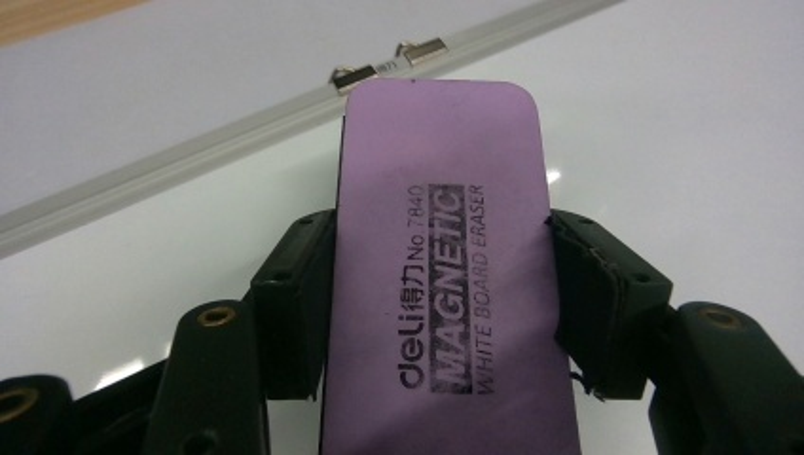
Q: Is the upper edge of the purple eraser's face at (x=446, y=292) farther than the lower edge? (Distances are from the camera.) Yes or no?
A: yes
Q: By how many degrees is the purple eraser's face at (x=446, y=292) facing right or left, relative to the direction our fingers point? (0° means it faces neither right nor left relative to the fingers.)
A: right by 2°
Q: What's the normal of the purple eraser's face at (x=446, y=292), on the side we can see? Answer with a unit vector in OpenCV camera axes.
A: [0.03, -0.37, -0.93]
